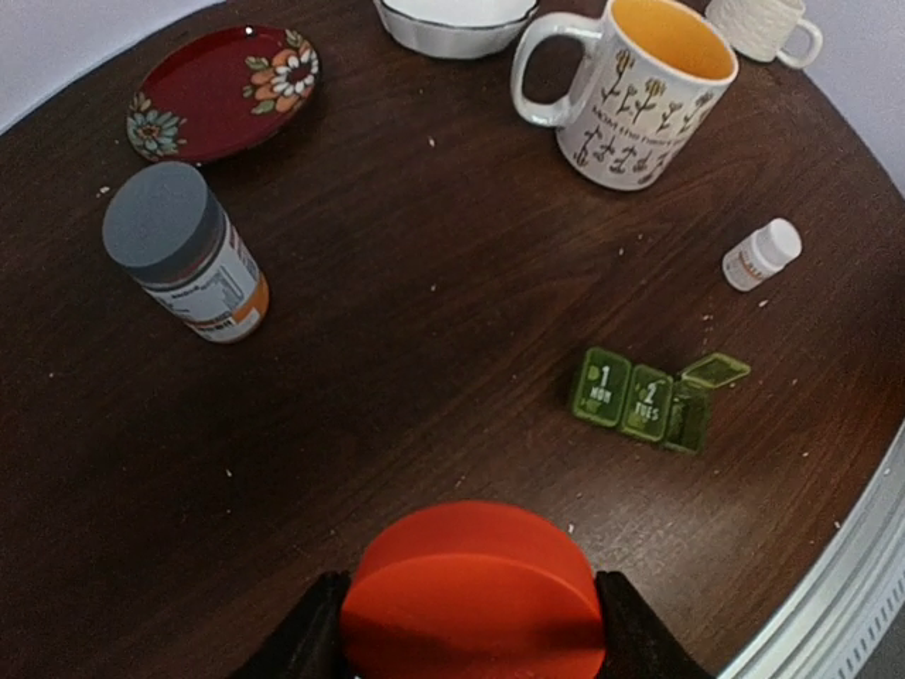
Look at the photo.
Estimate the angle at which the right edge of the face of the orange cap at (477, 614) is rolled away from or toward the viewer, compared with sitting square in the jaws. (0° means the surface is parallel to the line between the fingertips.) toward the viewer by 3°
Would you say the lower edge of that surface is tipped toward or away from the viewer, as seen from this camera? away from the viewer
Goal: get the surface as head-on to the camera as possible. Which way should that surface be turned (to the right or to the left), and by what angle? turn it to the right by 3°
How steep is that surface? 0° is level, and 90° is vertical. 30°
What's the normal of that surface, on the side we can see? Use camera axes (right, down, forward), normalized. x=-0.08, y=0.19, z=-0.98
